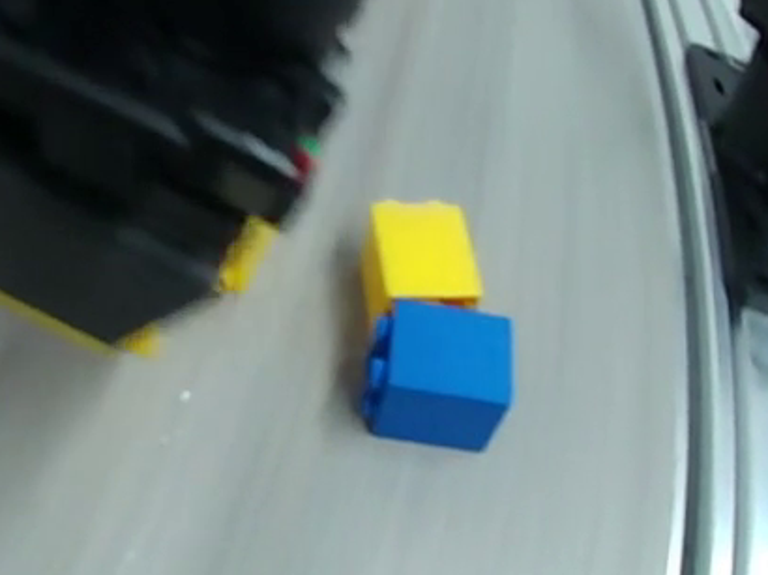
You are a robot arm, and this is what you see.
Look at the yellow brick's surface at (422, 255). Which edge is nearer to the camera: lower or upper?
Lower

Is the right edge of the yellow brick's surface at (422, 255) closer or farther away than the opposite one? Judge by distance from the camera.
Farther away

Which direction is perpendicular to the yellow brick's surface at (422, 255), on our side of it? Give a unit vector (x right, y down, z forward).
[0.16, -0.61, -0.78]

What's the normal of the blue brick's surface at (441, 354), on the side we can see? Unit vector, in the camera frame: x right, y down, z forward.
[0.15, -0.57, -0.81]

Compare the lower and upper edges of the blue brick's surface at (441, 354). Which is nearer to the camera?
Lower

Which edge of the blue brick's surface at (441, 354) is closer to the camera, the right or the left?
Left

